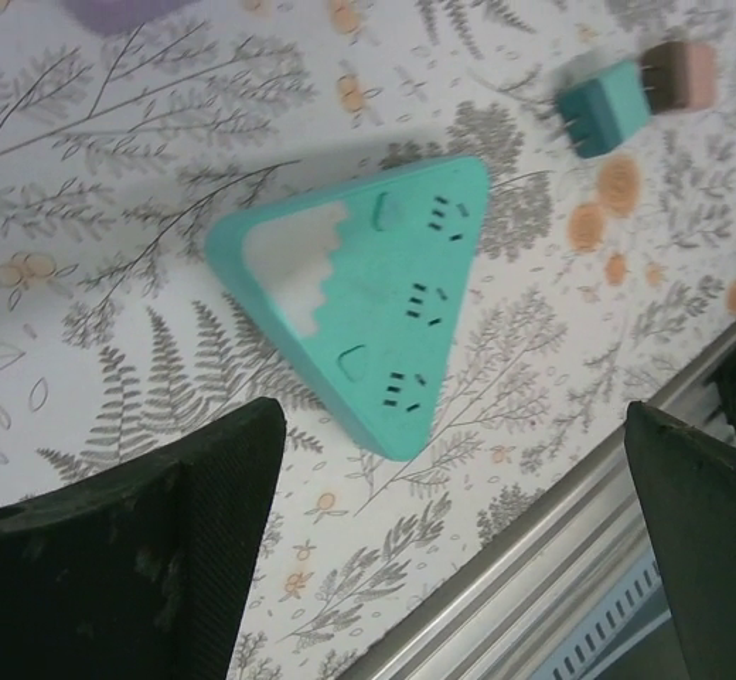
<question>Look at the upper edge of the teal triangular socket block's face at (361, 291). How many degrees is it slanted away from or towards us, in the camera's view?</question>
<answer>5 deg towards</answer>
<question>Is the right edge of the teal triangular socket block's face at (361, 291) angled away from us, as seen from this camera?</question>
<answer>Yes</answer>
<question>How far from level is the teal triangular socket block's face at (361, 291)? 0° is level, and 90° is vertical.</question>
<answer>11 deg</answer>
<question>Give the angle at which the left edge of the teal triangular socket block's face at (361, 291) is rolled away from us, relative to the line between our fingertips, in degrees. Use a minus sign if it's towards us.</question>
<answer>-43</answer>
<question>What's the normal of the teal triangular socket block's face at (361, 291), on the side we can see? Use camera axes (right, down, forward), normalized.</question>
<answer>x=0.55, y=0.14, z=-0.82</answer>
